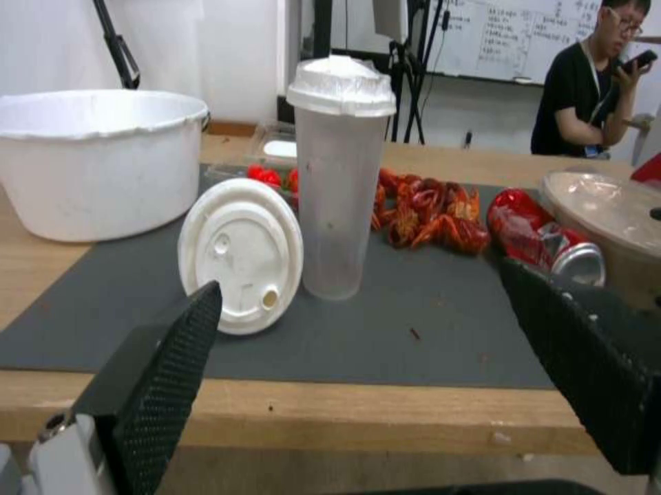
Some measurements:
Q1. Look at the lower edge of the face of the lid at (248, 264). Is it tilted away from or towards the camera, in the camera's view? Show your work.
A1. Normal (right, down, forward): [0.25, 0.22, -0.94]
Result: away from the camera

